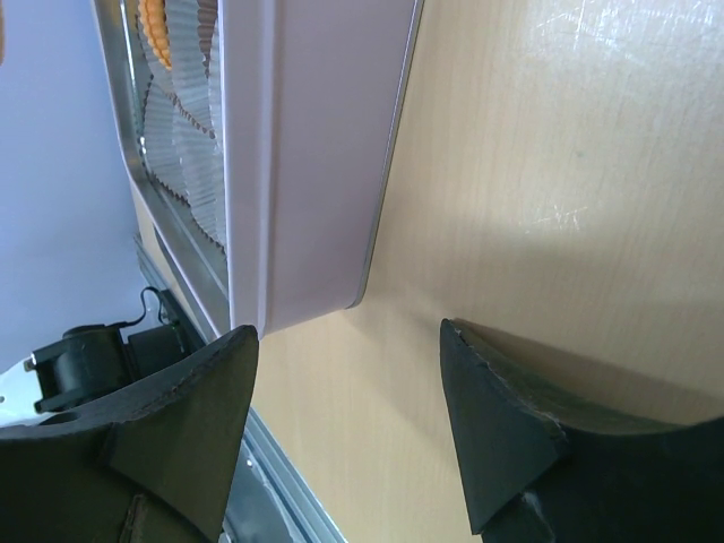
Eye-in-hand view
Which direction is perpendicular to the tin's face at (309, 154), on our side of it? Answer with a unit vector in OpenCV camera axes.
[0.60, 0.54, -0.59]
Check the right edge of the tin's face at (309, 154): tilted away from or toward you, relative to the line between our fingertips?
Away
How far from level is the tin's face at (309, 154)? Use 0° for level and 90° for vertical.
88°
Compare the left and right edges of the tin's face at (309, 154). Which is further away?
Right
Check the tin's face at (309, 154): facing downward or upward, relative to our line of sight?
Down
